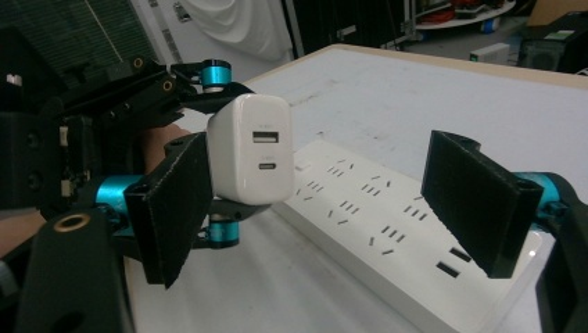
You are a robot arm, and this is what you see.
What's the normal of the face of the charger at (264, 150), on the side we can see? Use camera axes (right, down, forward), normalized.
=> x=0.45, y=-0.01, z=-0.89
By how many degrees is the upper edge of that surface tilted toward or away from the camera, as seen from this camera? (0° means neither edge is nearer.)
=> 4° away
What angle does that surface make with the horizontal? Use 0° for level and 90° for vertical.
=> 66°
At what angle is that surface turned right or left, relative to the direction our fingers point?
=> 27° right
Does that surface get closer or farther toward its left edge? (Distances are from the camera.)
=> closer
